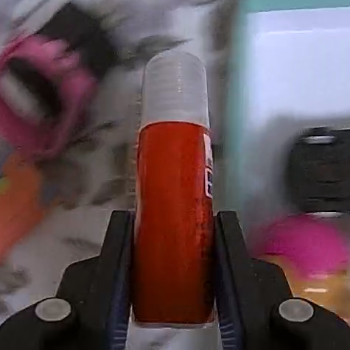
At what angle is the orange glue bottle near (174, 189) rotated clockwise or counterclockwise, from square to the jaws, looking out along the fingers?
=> clockwise by 1°
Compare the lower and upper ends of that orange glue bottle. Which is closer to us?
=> the lower end
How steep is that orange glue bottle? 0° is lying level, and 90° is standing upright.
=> 5°
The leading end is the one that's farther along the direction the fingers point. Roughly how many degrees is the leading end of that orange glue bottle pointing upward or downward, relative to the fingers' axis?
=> upward by 46°
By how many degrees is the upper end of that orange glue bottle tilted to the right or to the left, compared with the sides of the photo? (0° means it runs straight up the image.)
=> to the right by 1°
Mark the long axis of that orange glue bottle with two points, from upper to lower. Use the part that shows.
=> (175, 49) and (172, 328)
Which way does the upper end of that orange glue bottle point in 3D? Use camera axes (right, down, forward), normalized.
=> (0.01, -0.94, 0.35)
